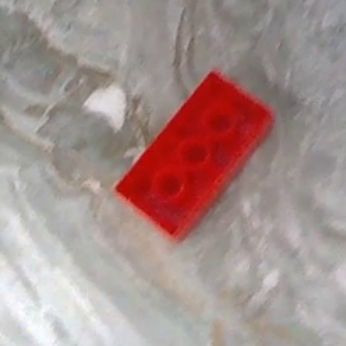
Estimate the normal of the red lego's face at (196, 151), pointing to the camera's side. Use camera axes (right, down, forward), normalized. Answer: [-0.16, -0.16, -0.97]
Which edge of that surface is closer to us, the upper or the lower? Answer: the lower edge
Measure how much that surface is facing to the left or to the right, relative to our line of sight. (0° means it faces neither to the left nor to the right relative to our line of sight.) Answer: to the left by 8°
